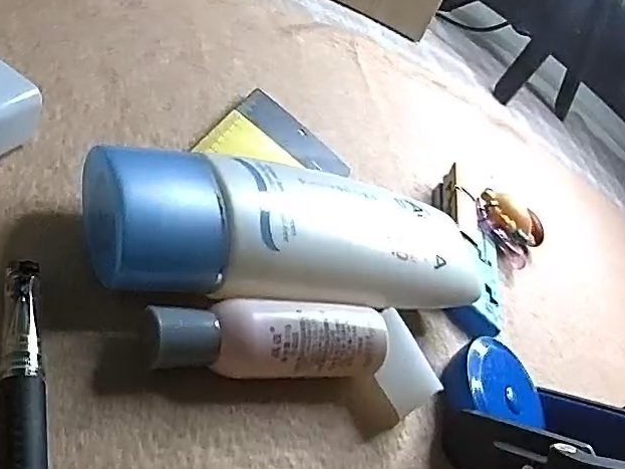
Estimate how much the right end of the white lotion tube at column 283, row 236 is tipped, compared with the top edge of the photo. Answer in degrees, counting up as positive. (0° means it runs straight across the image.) -7
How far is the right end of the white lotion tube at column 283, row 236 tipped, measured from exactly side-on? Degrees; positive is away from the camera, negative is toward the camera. 39
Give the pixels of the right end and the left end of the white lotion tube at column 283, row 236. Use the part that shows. column 483, row 269 and column 80, row 219
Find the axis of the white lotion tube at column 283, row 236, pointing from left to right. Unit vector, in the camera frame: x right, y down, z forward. (0.79, 0.09, 0.60)
